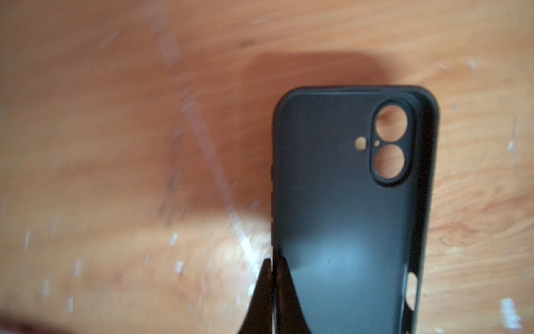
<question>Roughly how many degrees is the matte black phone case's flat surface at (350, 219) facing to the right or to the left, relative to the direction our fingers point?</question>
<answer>2° to the right</answer>
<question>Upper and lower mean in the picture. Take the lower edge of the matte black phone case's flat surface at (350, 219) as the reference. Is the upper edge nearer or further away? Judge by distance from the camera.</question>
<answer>nearer</answer>
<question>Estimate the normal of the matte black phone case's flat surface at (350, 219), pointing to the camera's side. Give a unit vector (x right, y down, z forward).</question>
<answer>(0.03, 0.20, -0.98)</answer>
